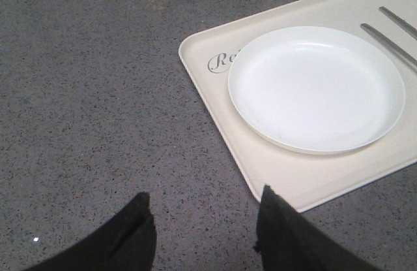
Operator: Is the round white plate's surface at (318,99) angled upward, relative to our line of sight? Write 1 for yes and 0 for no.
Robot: 1
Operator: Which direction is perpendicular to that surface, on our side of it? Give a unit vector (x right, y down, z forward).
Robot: (-0.07, -0.56, -0.82)
